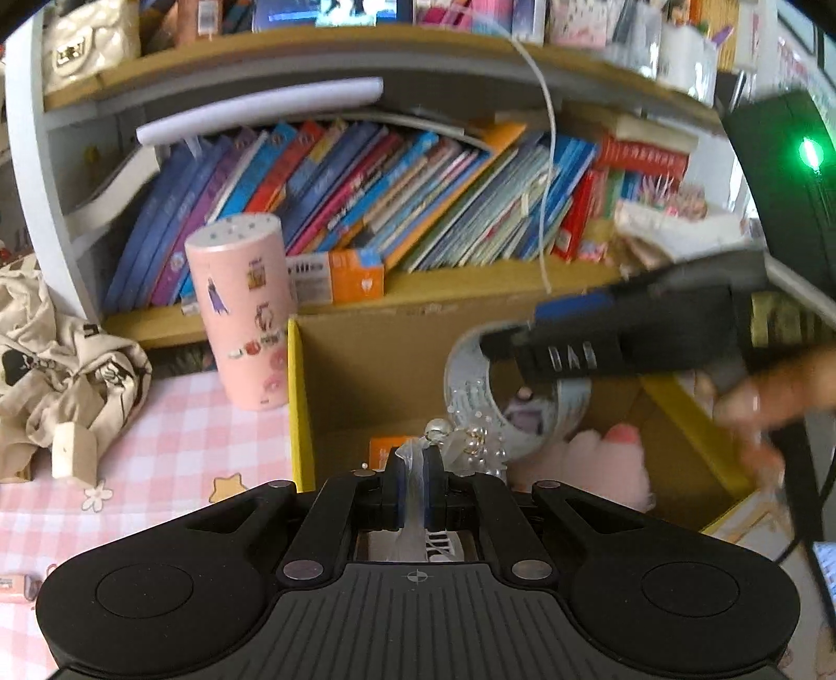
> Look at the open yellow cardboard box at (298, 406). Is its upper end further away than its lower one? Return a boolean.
True
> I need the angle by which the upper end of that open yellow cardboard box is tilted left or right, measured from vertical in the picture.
3 deg left
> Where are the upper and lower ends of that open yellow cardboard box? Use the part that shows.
(295, 320) and (304, 491)
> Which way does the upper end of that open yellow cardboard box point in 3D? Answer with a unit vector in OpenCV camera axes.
(-0.26, -0.59, 0.77)
